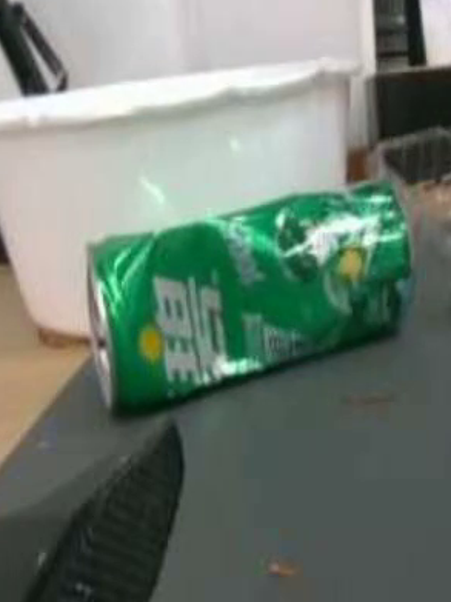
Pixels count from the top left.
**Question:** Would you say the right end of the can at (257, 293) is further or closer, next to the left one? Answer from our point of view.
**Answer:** Further

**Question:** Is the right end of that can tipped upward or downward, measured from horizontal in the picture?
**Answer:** Up

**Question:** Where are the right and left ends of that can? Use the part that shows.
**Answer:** (412, 248) and (89, 342)

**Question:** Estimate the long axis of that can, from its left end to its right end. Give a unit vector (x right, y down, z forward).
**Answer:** x=0.96, y=-0.22, z=0.17

